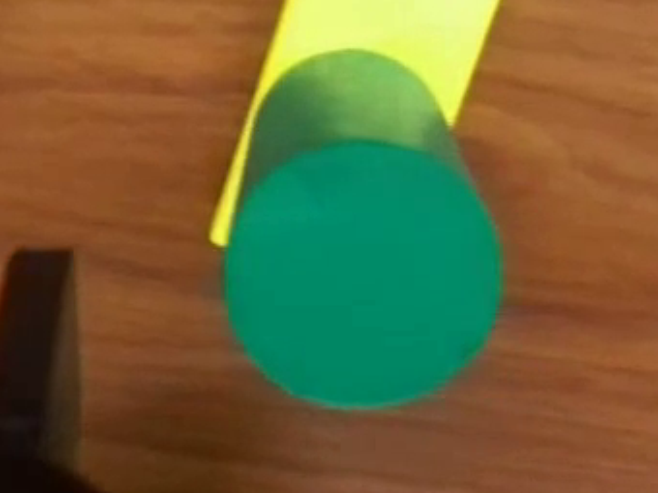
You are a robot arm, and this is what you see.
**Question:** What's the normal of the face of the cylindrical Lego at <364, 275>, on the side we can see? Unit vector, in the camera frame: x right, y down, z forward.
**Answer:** [-0.06, 0.29, -0.95]

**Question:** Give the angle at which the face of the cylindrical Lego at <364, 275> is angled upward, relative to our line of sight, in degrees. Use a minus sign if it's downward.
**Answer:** -18

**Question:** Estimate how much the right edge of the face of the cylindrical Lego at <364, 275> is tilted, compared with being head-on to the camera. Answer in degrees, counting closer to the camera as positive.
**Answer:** 2

